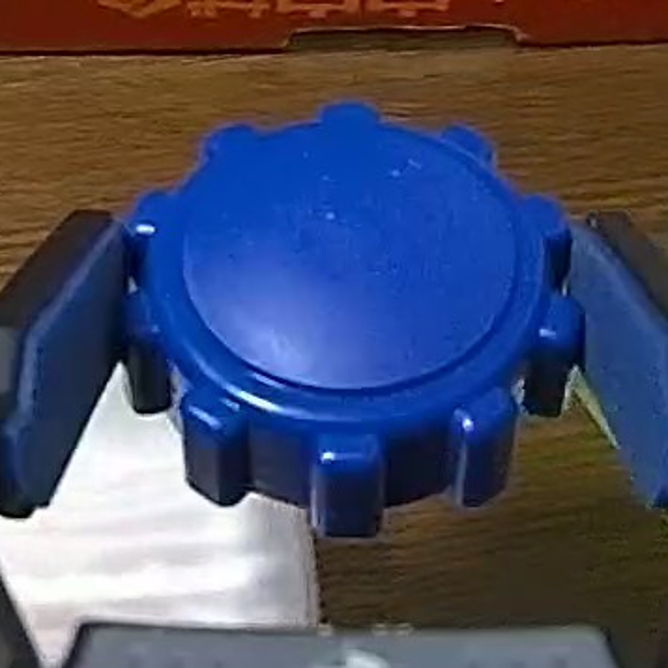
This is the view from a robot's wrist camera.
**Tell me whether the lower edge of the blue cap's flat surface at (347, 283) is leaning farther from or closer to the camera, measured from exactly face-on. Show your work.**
Normal (right, down, forward): x=-0.02, y=-0.57, z=-0.82
Result: Closer

